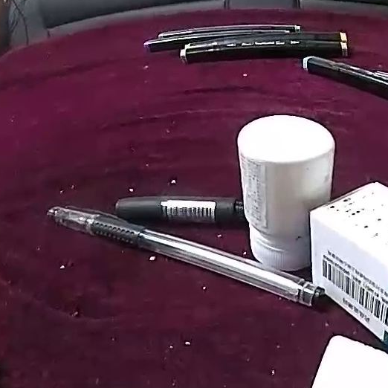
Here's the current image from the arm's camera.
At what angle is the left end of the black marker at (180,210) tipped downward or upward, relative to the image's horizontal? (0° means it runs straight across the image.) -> Upward by 2°.
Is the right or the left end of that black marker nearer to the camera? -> The right end.
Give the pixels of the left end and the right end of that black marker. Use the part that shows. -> (114,210) and (246,213)
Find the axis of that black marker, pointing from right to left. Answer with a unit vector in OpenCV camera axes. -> x=-0.94, y=-0.02, z=0.35
